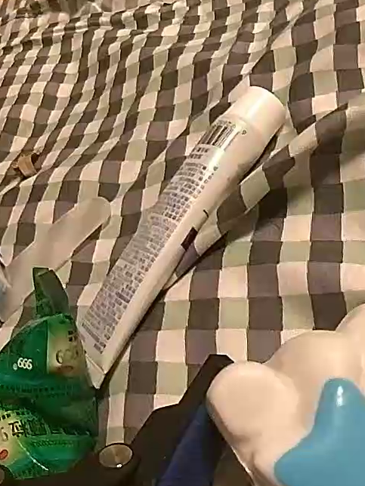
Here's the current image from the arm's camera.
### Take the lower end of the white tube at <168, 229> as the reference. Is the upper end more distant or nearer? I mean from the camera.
More distant.

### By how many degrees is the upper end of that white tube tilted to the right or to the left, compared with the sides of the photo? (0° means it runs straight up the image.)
To the right by 34 degrees.

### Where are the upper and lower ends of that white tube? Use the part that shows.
<270, 92> and <79, 375>

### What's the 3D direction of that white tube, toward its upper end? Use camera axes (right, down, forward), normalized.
(0.56, -0.81, 0.16)

